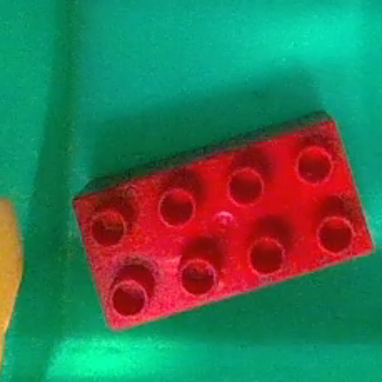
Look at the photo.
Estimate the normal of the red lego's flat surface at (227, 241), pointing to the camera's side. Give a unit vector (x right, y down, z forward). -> x=-0.09, y=0.19, z=-0.98
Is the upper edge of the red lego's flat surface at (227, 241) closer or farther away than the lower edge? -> Closer
